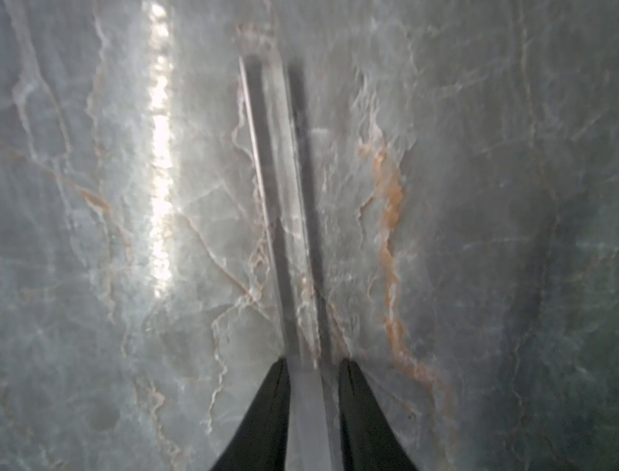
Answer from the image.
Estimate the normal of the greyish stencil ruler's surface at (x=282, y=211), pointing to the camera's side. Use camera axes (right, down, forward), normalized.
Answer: [0.02, 0.29, -0.96]
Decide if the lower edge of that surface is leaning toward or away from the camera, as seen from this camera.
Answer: away
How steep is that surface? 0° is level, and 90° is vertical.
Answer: 0°
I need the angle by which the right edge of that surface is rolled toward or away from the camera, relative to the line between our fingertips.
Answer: 2° away
